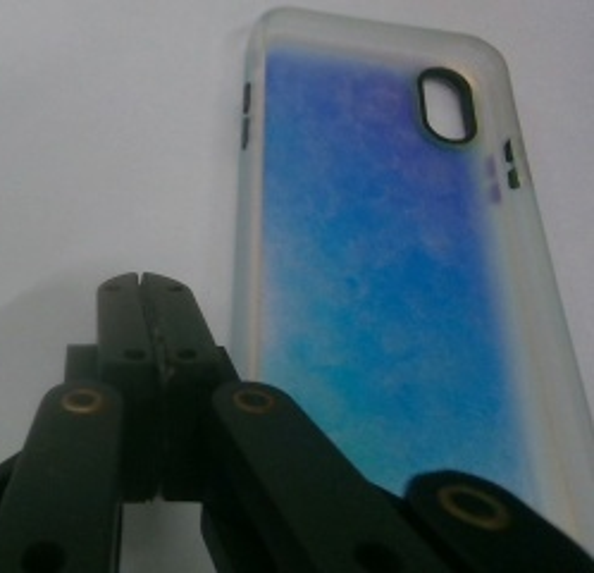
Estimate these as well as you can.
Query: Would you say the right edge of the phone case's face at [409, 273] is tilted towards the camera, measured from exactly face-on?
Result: Nope
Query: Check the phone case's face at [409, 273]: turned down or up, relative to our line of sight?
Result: Up
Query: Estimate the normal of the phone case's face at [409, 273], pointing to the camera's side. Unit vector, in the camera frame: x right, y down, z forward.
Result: (0.43, -0.42, -0.80)
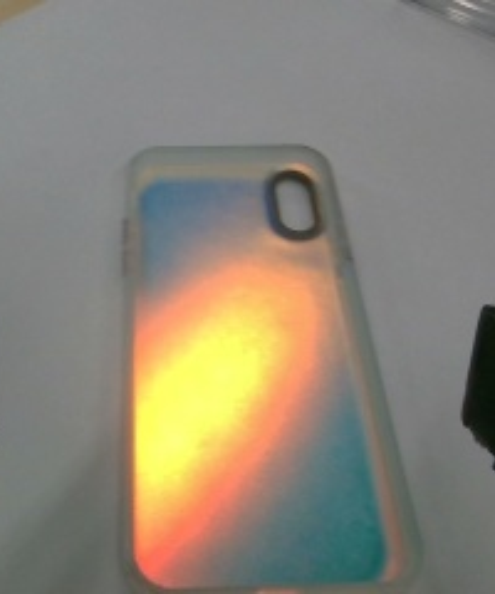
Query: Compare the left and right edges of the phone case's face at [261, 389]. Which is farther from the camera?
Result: The right edge
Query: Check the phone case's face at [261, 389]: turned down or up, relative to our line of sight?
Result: Up
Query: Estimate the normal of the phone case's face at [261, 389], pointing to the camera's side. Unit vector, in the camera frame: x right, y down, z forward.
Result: (0.15, -0.52, -0.84)
